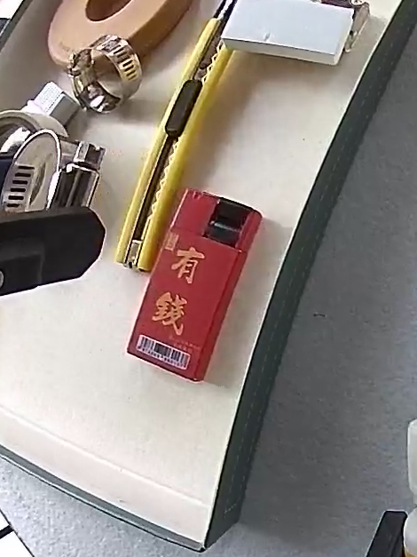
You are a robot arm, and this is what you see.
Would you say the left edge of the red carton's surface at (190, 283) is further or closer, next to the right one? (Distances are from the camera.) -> Further
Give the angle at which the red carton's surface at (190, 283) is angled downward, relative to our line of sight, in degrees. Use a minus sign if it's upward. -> -8
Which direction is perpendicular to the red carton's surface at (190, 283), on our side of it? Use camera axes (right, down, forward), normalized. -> (-0.35, -0.14, -0.93)
